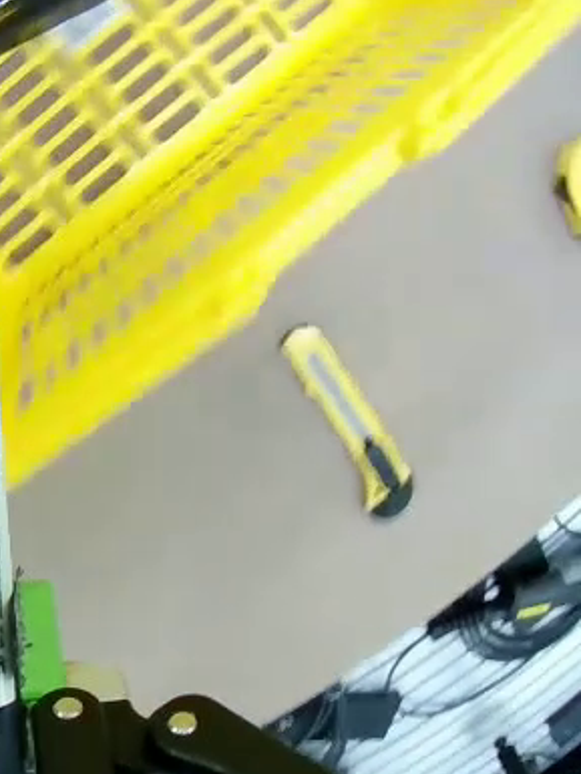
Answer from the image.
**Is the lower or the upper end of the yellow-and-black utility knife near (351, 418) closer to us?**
Upper

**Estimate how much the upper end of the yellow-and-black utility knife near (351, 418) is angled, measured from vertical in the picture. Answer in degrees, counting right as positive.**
-32

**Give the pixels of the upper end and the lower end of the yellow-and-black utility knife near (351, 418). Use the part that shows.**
(294, 329) and (404, 509)

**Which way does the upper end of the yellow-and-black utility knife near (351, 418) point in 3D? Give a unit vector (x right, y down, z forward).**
(-0.54, -0.77, -0.35)

